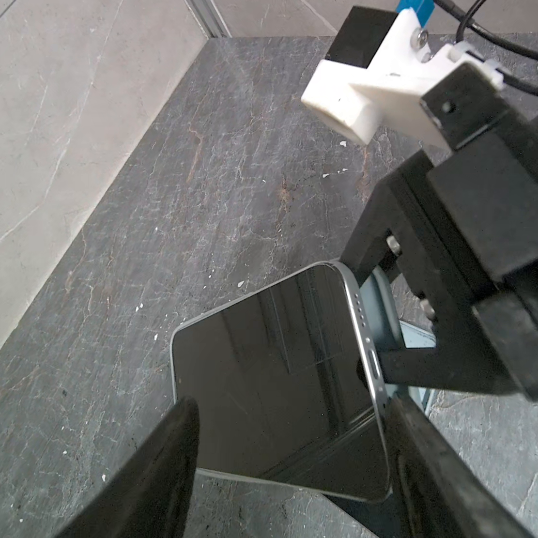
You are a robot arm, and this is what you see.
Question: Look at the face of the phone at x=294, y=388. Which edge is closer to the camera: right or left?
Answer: The right edge

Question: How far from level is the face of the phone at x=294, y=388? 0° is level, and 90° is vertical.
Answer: 20 degrees

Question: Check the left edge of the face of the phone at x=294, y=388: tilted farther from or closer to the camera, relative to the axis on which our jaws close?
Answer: Farther from the camera

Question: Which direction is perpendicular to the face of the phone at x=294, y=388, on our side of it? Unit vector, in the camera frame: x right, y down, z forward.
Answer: (-0.67, -0.13, -0.73)

